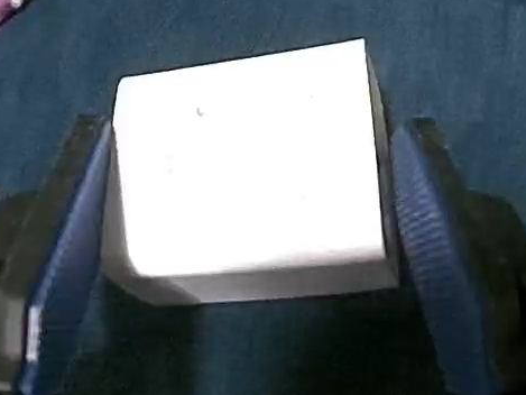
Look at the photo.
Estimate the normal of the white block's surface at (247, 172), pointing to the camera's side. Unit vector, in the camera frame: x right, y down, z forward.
(-0.25, -0.26, -0.93)
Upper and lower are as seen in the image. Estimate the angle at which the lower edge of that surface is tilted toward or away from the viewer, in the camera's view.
Toward by 18 degrees
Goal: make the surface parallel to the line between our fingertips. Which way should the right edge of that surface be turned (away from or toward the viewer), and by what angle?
Turn it away from the viewer by 16 degrees
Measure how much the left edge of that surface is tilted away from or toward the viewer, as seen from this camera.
Away by 17 degrees
